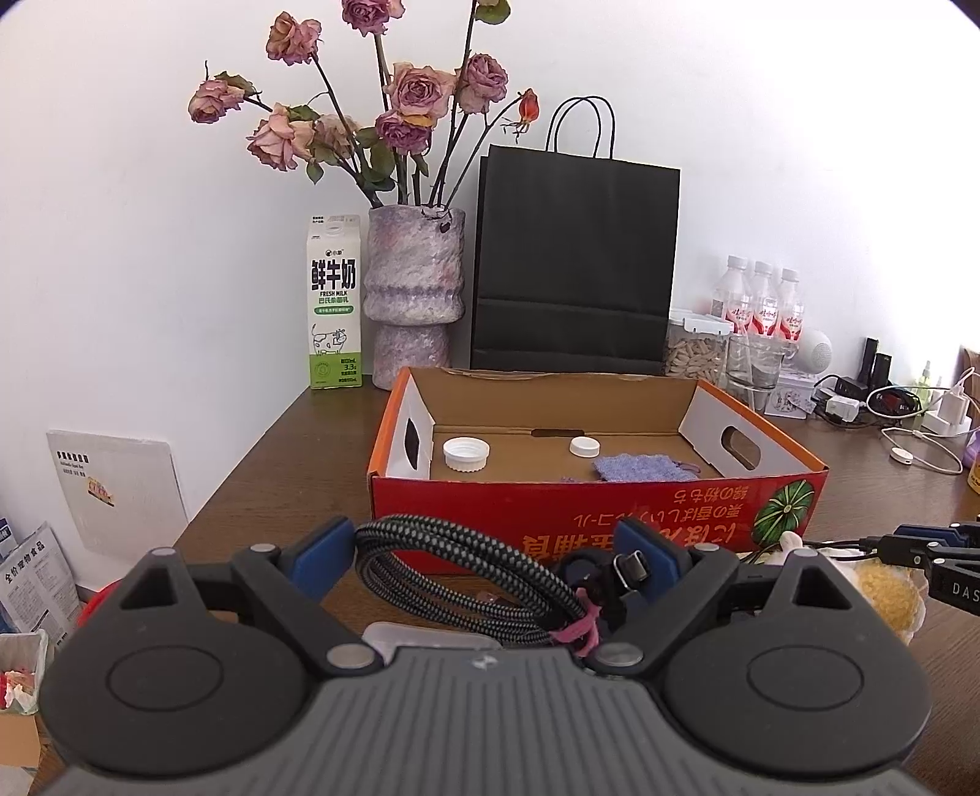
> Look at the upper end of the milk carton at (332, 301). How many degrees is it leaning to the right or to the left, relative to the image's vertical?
left by 1 deg
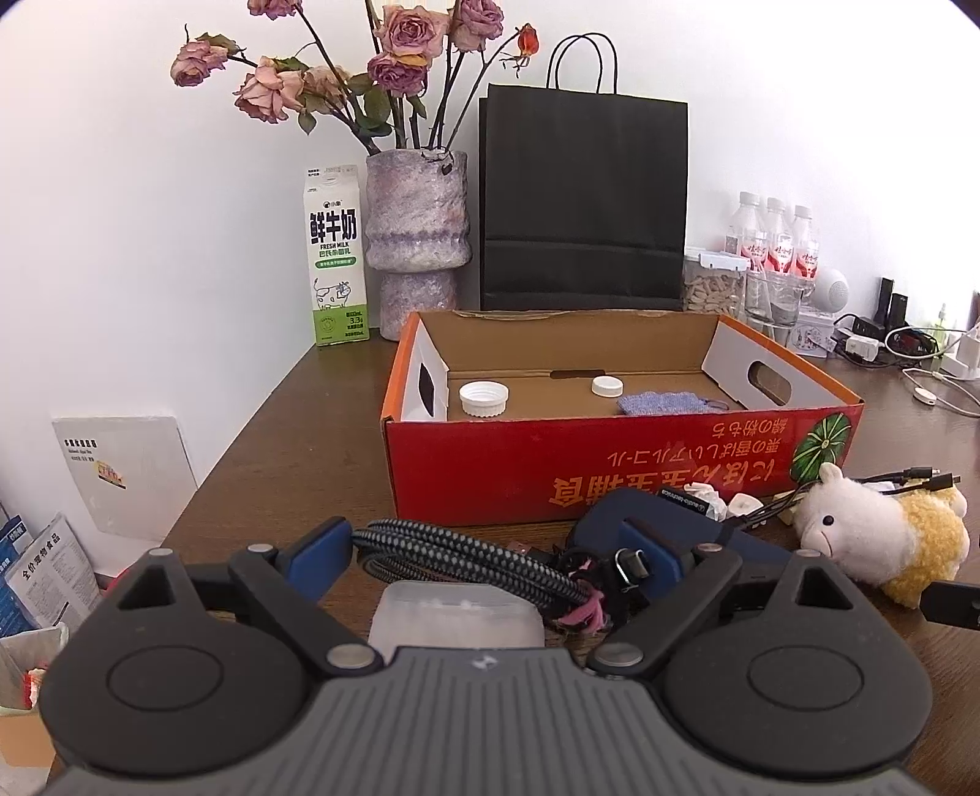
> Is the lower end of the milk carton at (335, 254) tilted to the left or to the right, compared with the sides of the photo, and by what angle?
right by 5 deg
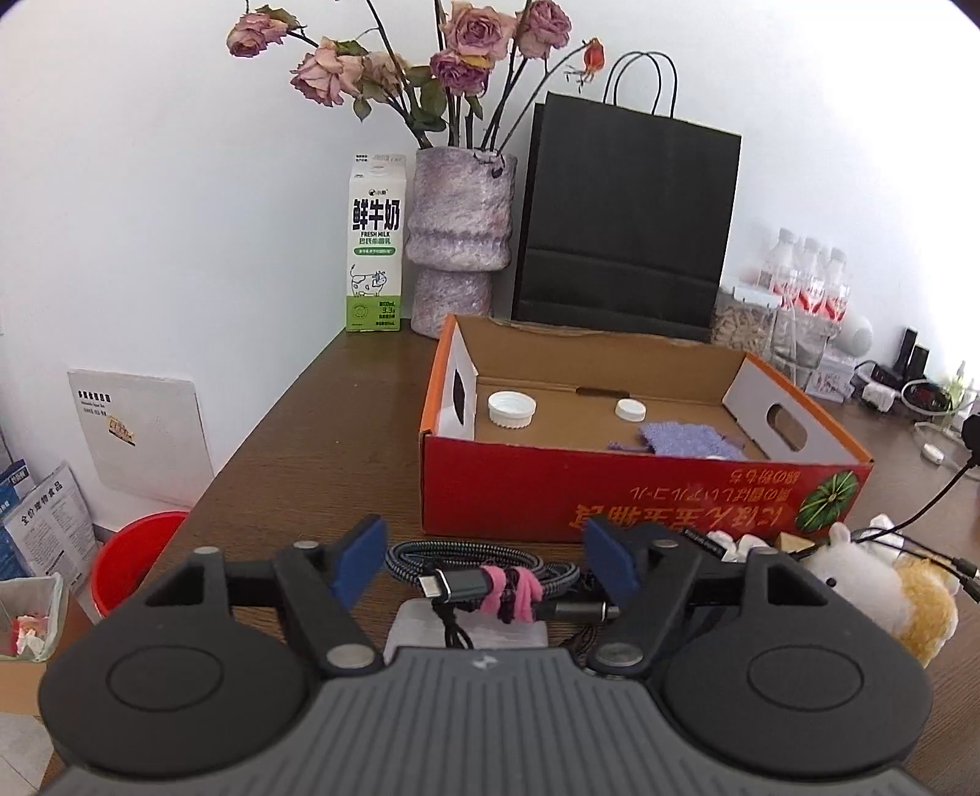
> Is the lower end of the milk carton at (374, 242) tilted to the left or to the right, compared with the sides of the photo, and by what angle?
left by 2 deg
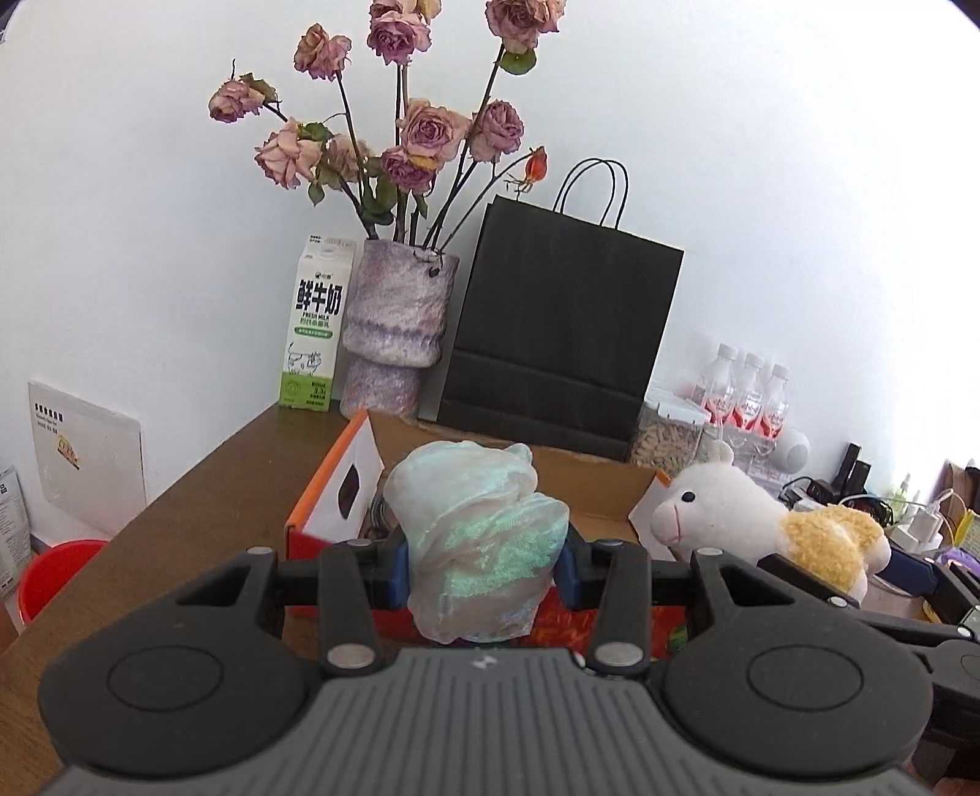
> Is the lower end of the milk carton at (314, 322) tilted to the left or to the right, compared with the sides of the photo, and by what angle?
left by 10 deg
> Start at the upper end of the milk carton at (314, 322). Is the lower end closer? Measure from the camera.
no
